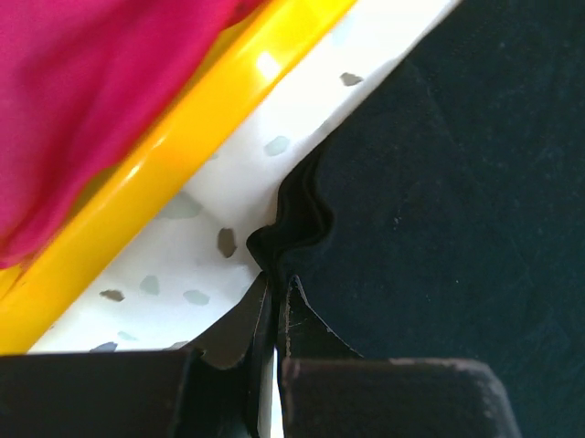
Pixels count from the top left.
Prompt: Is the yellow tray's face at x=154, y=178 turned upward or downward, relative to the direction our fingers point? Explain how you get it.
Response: Normal (right, down, forward): [0.26, 0.37, -0.89]
Fingers: [0.00, -0.74, 0.67]
Result: upward

